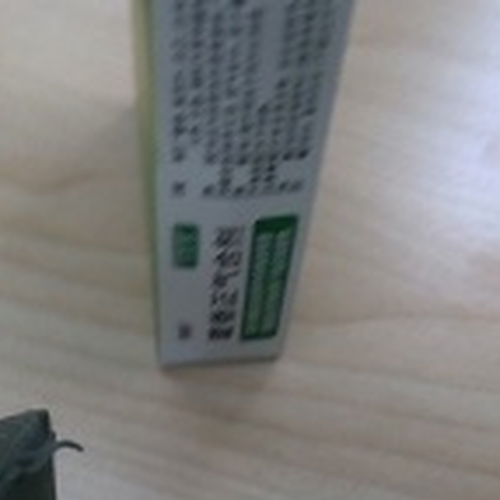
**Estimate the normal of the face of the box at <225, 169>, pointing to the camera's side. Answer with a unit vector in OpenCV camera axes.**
[0.14, 0.72, -0.68]

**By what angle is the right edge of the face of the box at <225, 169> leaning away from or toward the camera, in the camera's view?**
away by 9°

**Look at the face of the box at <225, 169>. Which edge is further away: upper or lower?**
lower

